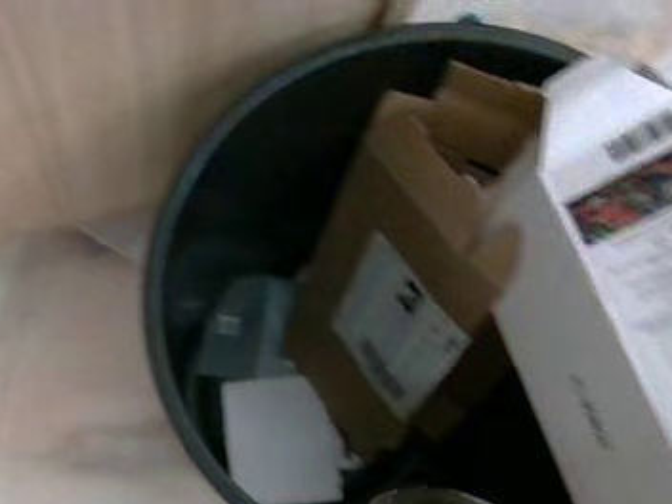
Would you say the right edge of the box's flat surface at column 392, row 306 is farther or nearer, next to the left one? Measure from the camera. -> nearer
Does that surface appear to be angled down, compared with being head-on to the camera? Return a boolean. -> true
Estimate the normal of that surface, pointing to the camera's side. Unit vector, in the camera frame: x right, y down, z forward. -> [-0.81, 0.28, -0.51]
